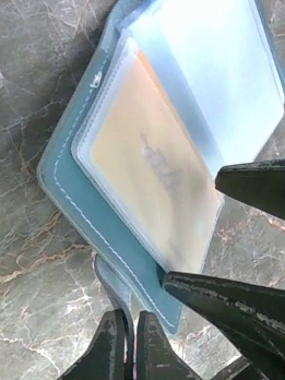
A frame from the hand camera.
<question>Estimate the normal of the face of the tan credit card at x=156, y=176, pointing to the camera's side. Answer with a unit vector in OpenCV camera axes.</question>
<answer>[0.83, -0.08, -0.56]</answer>
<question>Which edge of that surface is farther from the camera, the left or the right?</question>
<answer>Right.</answer>
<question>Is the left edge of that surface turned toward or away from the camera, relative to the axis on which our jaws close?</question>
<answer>Toward.</answer>
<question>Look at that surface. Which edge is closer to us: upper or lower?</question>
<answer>Lower.</answer>
